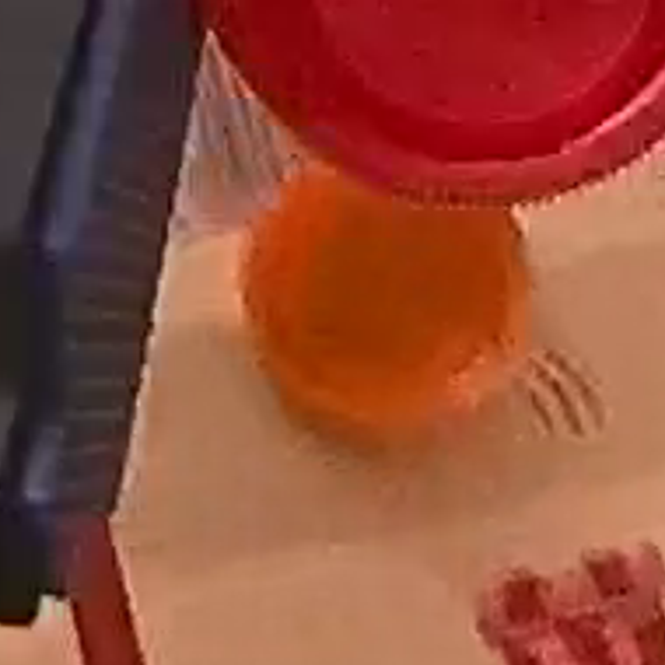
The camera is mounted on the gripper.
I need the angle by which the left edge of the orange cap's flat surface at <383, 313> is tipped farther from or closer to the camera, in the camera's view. closer to the camera by 9 degrees
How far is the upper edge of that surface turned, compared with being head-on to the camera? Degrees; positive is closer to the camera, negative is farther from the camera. -4
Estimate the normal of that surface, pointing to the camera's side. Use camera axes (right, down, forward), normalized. [0.13, -0.06, -0.99]
